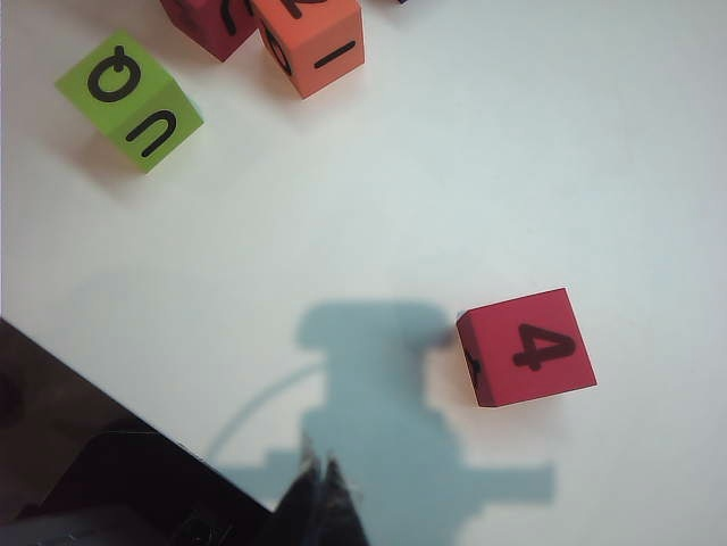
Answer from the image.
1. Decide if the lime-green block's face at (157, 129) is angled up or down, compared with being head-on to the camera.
down
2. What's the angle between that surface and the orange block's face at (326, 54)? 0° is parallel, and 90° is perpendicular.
15 degrees
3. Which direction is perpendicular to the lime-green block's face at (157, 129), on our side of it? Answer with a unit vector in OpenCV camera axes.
[0.72, 0.67, -0.20]
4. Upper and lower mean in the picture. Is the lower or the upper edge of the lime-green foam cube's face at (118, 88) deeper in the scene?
upper
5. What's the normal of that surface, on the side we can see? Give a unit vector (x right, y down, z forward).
[-0.03, -0.23, -0.97]
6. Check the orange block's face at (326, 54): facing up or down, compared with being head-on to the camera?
down
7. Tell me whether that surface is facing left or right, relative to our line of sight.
right
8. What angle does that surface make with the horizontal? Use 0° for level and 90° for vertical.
89 degrees
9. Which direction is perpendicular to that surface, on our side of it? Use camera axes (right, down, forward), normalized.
[0.52, 0.83, -0.21]
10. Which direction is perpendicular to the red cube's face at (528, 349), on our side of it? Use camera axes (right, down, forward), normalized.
[-0.04, -0.25, -0.97]
